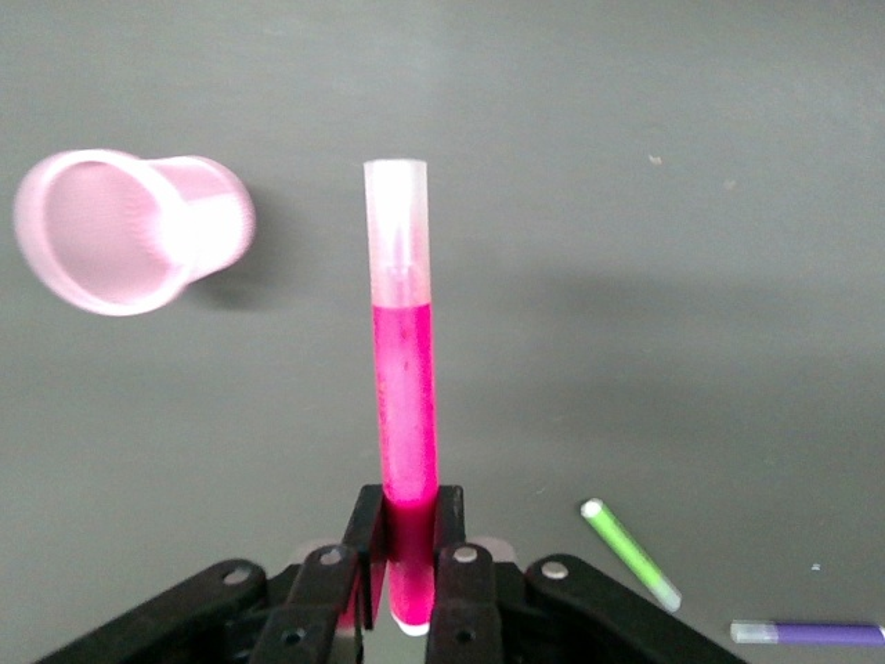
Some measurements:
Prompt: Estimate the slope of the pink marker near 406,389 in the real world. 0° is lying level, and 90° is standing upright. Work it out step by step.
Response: Ends: upper 396,160; lower 417,634
Axis, lower to upper (right, down, forward): x=-0.03, y=-0.99, z=-0.14
Up: x=-0.04, y=0.31, z=-0.95
Result: 10 degrees

